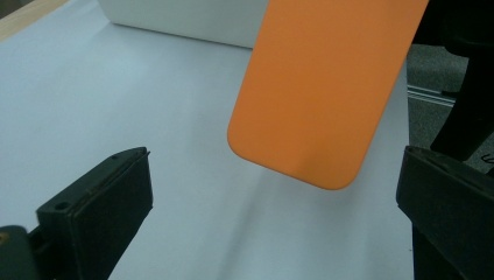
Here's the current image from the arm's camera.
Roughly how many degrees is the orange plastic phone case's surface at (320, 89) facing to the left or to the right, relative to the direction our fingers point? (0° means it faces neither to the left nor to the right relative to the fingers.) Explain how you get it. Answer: Normal (right, down, forward): x=-0.19, y=0.09, z=-0.98
Fingers: x=0.00, y=-0.30, z=0.95
Result: 11 deg left
